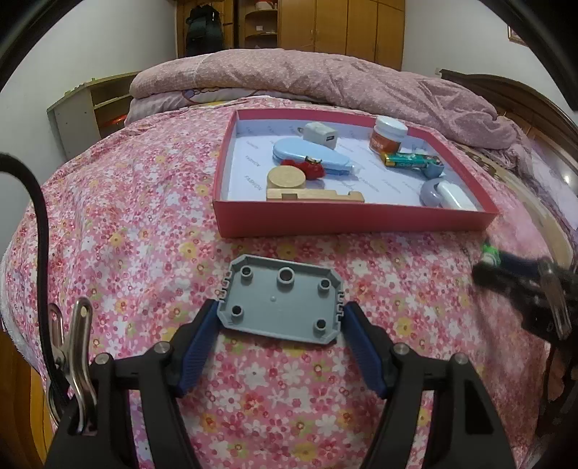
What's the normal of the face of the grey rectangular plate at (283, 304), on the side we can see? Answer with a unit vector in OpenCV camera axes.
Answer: x=0.05, y=-0.57, z=-0.82
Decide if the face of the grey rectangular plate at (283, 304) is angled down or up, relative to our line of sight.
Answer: Up.
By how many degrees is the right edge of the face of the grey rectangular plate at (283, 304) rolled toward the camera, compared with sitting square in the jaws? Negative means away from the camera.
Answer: 0
